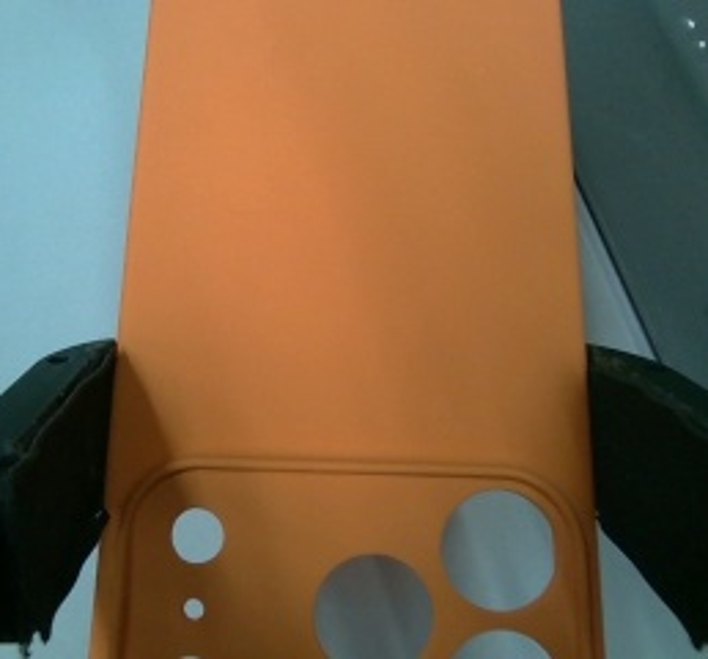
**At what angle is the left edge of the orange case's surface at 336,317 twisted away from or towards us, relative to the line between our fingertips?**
2° away.

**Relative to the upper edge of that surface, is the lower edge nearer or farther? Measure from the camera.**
Nearer.

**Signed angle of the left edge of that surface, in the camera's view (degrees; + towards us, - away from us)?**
3

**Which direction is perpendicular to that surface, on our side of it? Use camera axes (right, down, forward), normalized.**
(0.09, -0.17, -0.98)

